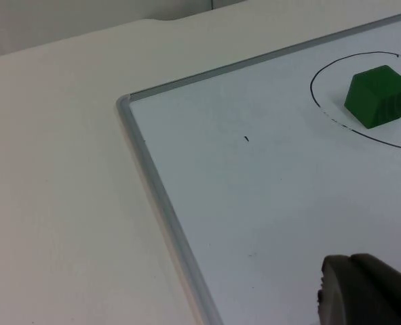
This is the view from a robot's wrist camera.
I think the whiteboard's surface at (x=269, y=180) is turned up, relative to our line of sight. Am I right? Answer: Yes
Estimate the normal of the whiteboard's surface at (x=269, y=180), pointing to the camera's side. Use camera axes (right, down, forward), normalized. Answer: x=-0.06, y=-0.67, z=-0.74
